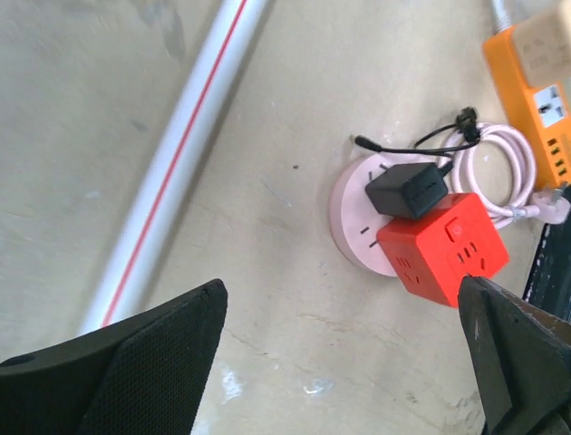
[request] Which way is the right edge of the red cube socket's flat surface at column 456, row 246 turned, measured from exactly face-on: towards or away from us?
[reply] away from us
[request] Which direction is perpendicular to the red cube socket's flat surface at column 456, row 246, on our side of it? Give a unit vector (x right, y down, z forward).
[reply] (0.20, -0.02, -0.98)
